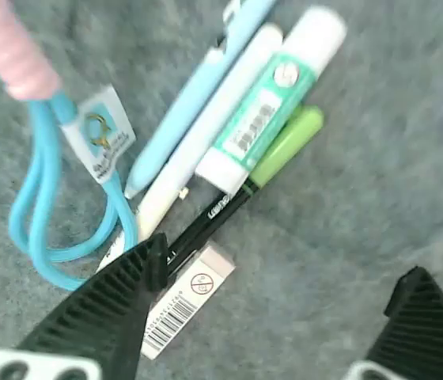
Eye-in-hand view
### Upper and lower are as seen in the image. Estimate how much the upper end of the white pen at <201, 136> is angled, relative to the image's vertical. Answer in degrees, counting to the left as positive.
-34

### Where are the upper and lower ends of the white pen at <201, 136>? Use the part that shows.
<275, 25> and <133, 236>

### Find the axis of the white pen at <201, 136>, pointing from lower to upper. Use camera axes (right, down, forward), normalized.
x=0.57, y=-0.82, z=-0.06

